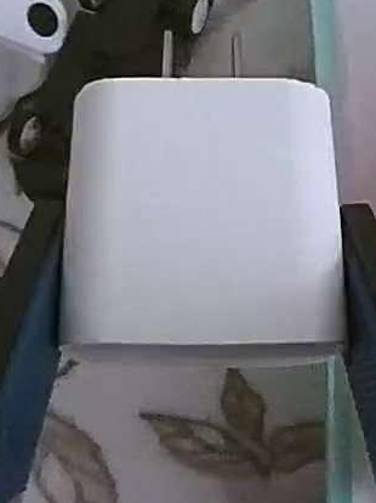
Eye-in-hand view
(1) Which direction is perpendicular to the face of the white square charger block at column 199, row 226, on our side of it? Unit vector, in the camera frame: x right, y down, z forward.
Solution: x=-0.02, y=-0.23, z=-0.97
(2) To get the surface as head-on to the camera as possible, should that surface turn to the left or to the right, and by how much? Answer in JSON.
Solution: {"turn": "right", "degrees": 1}
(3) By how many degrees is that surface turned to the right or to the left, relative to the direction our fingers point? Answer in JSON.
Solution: {"direction": "left", "degrees": 2}
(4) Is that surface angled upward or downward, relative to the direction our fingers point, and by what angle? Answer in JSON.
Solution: {"direction": "up", "degrees": 45}
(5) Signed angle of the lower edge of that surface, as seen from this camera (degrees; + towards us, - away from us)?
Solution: 15
